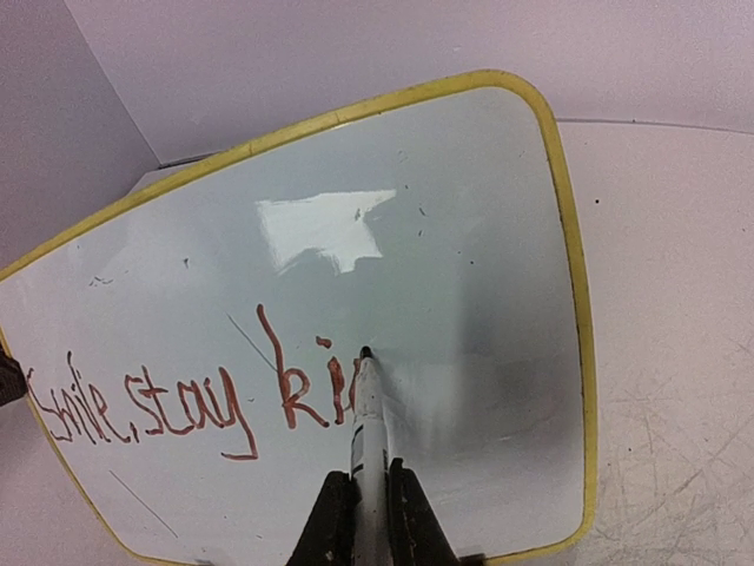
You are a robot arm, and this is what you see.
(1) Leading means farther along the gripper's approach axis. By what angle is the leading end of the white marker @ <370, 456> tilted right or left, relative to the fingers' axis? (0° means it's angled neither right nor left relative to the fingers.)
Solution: Left by 1 degree.
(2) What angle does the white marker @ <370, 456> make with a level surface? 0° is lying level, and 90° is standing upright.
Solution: 33 degrees.
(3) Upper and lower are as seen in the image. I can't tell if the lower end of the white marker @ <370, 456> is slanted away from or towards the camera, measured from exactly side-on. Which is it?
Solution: Towards the camera.
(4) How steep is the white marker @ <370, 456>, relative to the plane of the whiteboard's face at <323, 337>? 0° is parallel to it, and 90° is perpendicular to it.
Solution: 81 degrees.
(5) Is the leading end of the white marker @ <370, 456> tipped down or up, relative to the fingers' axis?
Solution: Down.
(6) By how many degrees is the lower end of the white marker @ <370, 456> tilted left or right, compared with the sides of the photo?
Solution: Right by 1 degree.
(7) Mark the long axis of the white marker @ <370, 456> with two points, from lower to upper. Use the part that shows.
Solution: <372, 565> and <367, 347>
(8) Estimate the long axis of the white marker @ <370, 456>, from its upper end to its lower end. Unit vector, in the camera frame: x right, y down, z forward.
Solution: (0.03, 0.25, -0.97)
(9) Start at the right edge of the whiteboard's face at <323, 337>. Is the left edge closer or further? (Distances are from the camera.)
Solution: Further.
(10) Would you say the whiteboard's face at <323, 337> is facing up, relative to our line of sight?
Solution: Nope.
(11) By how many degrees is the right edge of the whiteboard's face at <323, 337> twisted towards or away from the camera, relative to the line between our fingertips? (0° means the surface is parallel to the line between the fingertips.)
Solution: Towards the camera by 8 degrees.
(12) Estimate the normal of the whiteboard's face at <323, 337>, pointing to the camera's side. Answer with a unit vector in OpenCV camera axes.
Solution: (-0.12, 0.27, -0.96)
